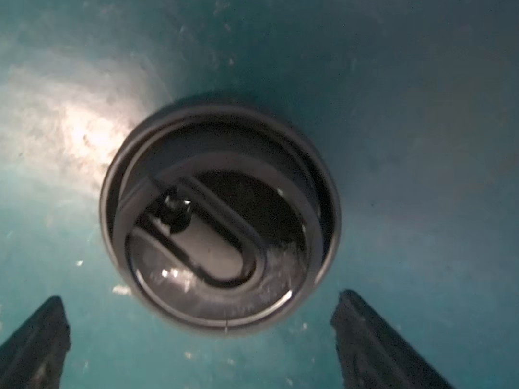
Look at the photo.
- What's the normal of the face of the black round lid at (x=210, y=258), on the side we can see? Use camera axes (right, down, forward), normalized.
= x=0.19, y=0.43, z=-0.88
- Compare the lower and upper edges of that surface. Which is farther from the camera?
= Lower
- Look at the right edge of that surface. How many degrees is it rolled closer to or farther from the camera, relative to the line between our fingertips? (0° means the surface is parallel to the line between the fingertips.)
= 0 deg
